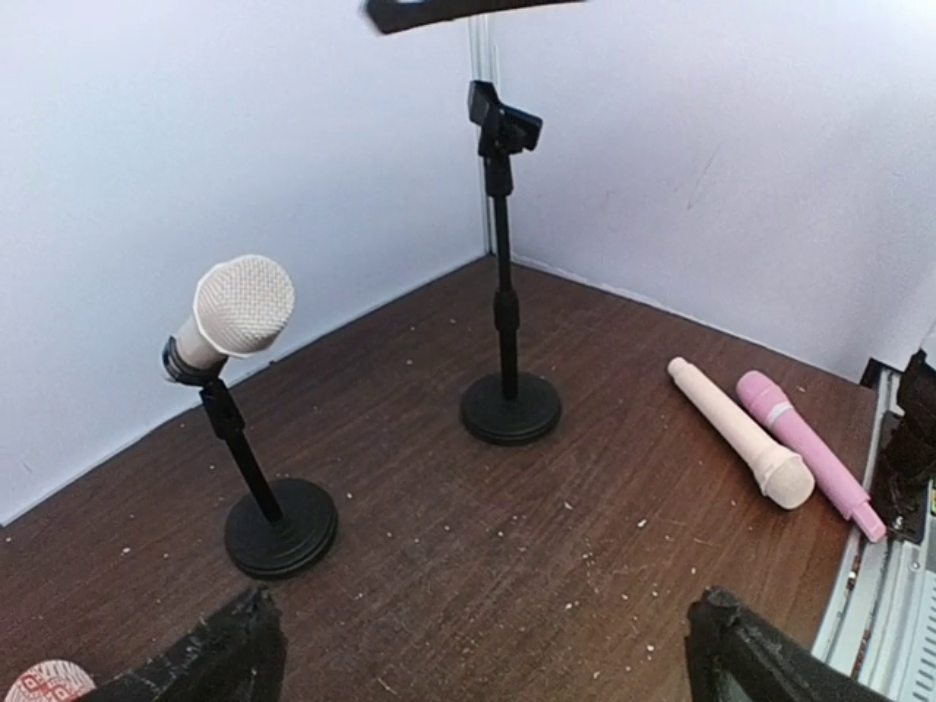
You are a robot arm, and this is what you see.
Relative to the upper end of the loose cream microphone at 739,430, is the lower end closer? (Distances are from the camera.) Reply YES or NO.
YES
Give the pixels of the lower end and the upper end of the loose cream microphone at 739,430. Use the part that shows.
804,502 and 671,360
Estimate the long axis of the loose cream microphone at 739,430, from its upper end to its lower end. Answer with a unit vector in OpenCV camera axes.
[0.16, 0.46, -0.87]
